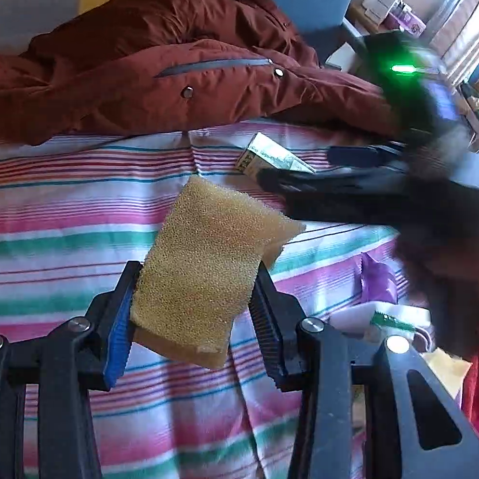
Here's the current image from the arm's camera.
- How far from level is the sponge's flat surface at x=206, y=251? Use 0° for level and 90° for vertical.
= 12°
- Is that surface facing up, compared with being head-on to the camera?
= yes
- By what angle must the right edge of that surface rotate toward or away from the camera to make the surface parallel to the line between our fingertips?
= turn it 3° toward the camera
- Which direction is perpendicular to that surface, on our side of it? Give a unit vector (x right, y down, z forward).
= [0.20, -0.47, -0.86]
